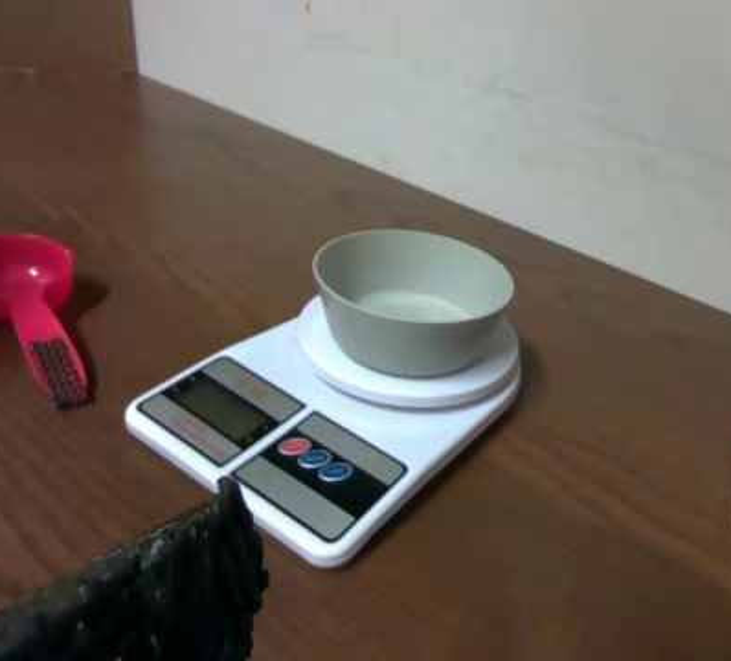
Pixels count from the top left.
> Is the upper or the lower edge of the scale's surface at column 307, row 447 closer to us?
lower
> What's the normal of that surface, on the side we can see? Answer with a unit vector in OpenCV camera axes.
(-0.03, -0.79, -0.61)
